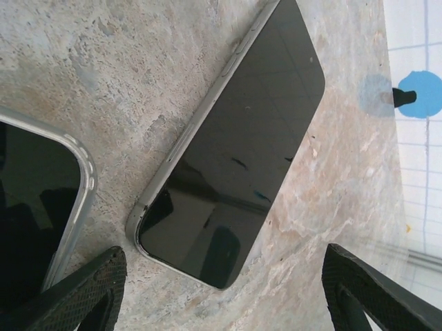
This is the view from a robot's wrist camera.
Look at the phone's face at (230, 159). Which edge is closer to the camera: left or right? the left edge
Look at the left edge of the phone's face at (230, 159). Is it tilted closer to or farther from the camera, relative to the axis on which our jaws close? closer to the camera
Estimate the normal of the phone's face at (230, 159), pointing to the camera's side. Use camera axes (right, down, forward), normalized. [0.72, 0.14, -0.68]
